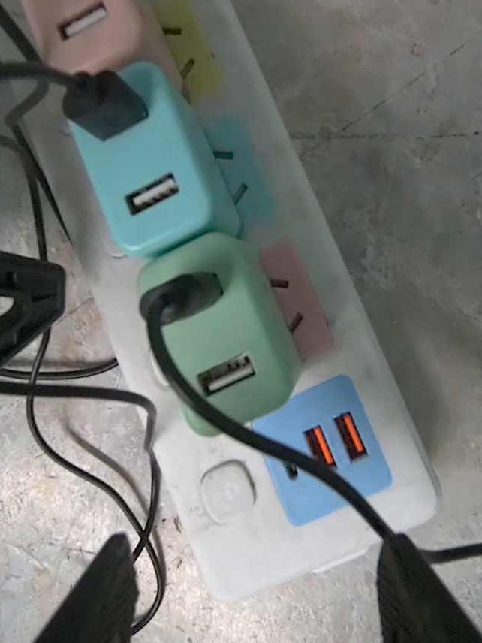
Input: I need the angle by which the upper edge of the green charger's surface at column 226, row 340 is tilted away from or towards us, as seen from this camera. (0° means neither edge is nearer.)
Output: 7 degrees towards us
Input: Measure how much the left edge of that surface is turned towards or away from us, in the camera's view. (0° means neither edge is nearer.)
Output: 7 degrees away from us
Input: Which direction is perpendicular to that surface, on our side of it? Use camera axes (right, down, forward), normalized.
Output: [-0.09, 0.09, -0.99]
